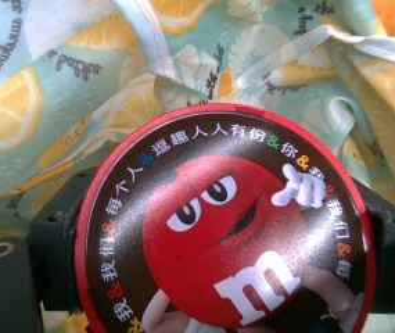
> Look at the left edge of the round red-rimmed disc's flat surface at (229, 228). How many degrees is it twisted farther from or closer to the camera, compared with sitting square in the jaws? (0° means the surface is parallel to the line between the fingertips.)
closer to the camera by 1 degree
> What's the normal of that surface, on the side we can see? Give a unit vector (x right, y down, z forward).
(0.06, -0.12, -0.99)
